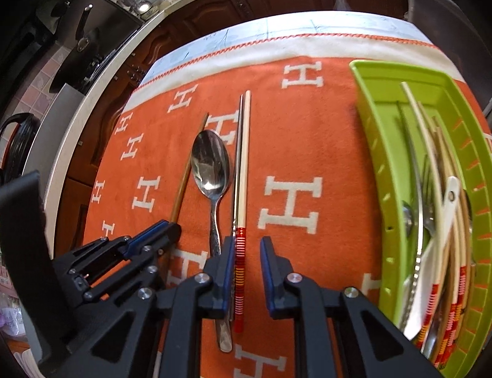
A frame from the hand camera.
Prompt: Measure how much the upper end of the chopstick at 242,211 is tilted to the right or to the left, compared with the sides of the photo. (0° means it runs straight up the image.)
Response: To the right by 2 degrees.

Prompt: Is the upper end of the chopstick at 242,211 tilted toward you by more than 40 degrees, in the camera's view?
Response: Nope.

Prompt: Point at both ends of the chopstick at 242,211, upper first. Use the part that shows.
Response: 247,90 and 238,332

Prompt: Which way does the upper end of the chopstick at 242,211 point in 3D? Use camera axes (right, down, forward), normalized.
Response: x=0.04, y=-0.95, z=0.32

